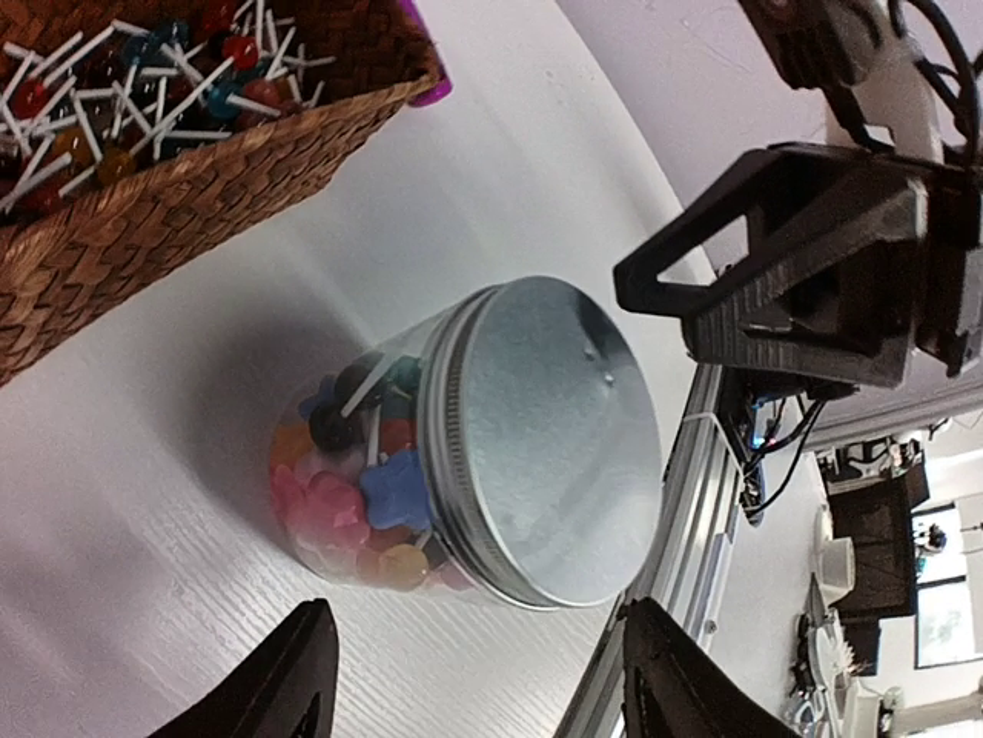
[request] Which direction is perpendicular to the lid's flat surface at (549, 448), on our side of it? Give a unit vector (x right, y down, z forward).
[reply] (0.65, -0.28, -0.70)
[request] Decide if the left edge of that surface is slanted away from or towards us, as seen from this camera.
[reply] Towards us
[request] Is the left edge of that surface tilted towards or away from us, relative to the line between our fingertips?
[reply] Towards us
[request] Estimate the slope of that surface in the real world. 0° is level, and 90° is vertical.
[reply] 4 deg
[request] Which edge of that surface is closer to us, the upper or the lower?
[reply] The lower edge
